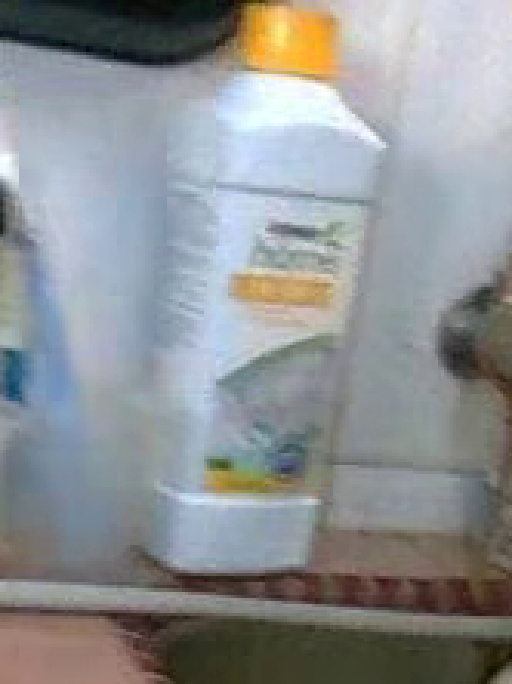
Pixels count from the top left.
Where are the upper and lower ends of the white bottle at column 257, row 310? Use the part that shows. column 292, row 5 and column 227, row 575
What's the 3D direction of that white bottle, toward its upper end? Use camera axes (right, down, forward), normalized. x=0.10, y=-0.99, z=-0.10
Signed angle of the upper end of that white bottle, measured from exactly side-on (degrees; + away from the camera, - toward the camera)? -4
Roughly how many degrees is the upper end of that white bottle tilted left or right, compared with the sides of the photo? 7 degrees right
